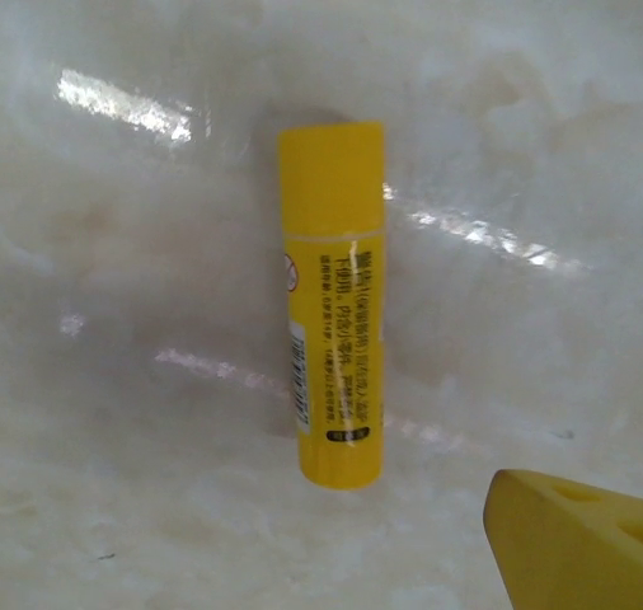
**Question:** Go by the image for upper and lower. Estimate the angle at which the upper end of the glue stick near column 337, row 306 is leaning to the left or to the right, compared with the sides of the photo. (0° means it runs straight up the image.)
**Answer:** left by 3°

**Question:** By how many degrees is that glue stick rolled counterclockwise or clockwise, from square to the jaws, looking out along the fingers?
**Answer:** CCW by 7°

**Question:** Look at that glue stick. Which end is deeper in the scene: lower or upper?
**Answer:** lower

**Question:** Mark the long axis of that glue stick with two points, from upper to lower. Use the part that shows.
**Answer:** column 327, row 124 and column 346, row 489

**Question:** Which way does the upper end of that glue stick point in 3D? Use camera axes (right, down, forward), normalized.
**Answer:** x=-0.06, y=-0.95, z=-0.31

